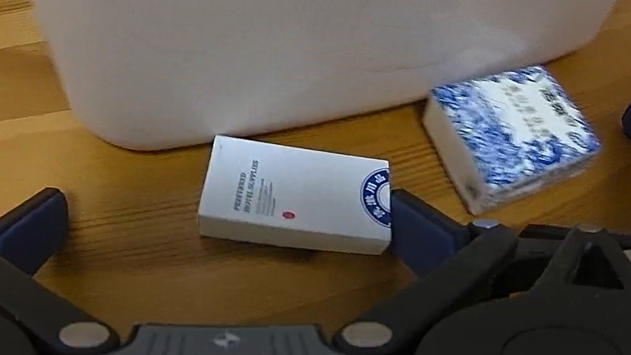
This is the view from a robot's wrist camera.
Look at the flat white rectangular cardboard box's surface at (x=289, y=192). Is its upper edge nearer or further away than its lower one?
further away

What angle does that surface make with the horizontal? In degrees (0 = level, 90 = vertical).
6°

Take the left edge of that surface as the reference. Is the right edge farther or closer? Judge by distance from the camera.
farther

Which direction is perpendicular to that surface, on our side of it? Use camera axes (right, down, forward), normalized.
(0.17, -0.48, -0.86)

